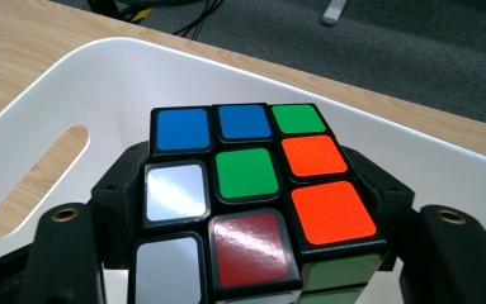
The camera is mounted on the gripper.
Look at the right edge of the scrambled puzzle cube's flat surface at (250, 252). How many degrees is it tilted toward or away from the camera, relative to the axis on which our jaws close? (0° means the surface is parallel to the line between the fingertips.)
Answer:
2 degrees toward the camera
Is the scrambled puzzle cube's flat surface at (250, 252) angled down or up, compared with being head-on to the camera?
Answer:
up
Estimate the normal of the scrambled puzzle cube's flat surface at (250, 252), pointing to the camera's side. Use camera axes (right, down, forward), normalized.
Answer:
x=0.04, y=-0.63, z=-0.77
